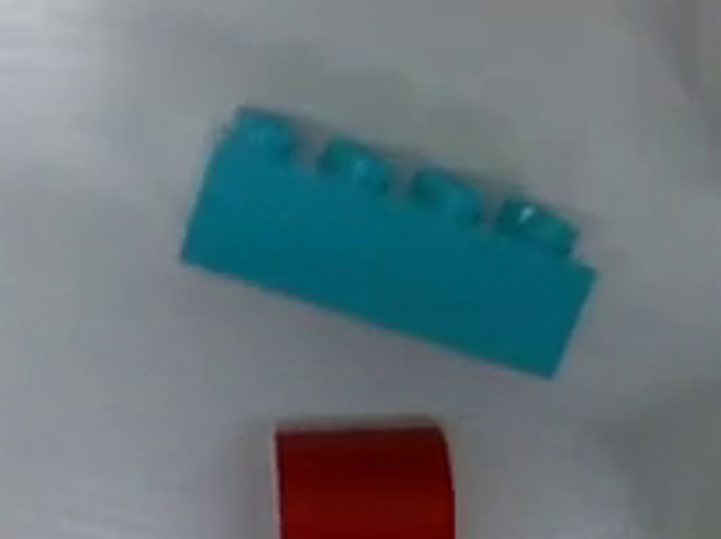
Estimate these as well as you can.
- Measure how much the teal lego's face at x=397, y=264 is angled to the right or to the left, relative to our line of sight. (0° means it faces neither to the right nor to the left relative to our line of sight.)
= right by 7 deg
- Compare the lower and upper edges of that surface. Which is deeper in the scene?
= lower
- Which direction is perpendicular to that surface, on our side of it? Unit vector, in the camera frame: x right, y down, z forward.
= x=0.09, y=0.21, z=-0.97
